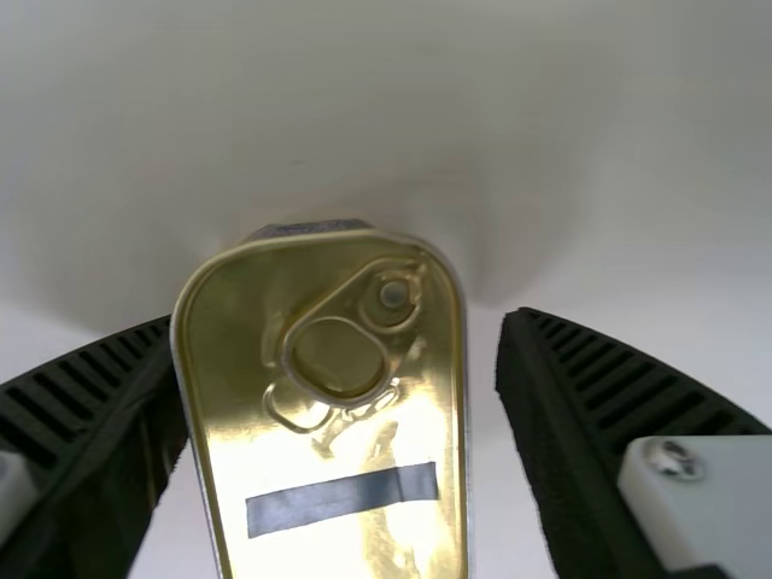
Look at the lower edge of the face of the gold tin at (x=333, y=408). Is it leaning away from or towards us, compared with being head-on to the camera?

away from us

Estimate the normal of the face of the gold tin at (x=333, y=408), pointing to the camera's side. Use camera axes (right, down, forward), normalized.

[0.13, 0.12, -0.98]

